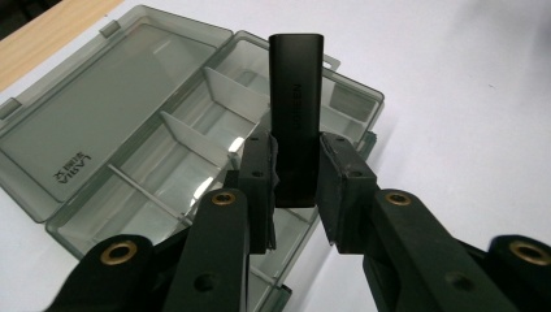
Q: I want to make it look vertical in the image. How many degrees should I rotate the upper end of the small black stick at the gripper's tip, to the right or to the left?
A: 0 degrees.
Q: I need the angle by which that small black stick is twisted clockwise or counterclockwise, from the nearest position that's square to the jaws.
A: Counterclockwise by 2 degrees.
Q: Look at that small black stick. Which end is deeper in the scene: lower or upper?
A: The lower end.
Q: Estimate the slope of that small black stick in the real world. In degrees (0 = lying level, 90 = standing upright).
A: 48 degrees.
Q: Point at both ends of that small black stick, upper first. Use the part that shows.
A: (296, 33) and (297, 207)
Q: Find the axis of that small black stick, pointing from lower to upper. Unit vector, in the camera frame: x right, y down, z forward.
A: (-0.03, -0.93, -0.36)
